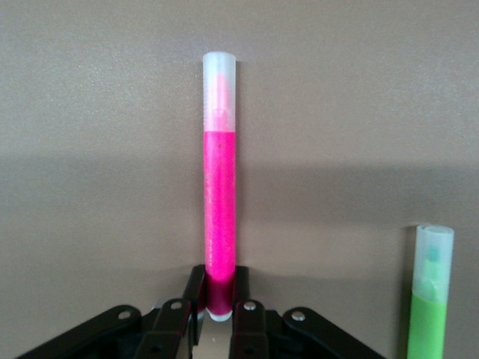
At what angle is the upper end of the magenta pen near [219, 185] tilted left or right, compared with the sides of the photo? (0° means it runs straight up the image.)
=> 0°
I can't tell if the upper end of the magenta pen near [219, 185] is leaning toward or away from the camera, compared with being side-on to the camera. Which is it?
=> toward
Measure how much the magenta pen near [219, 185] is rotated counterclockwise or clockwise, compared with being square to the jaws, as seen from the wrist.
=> clockwise by 1°
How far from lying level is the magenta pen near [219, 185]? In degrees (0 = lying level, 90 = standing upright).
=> 3°
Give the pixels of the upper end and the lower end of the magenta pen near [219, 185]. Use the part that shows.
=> [219, 52] and [220, 321]
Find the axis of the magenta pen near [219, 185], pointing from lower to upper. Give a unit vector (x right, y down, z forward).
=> x=0.00, y=-1.00, z=-0.10
